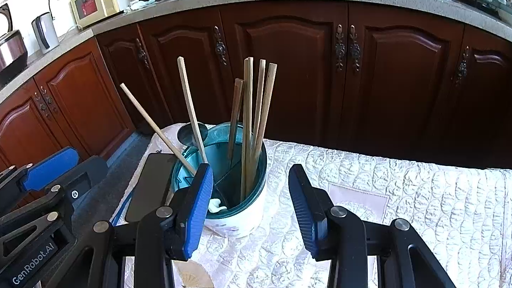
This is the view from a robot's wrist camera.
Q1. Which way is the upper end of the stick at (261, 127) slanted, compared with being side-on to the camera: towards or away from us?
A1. Towards us

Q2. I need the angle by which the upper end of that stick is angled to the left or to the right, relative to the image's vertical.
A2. To the right by 11 degrees

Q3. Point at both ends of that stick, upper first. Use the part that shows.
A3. (273, 63) and (248, 191)

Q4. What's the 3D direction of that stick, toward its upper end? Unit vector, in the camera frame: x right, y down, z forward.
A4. [0.17, -0.85, -0.49]

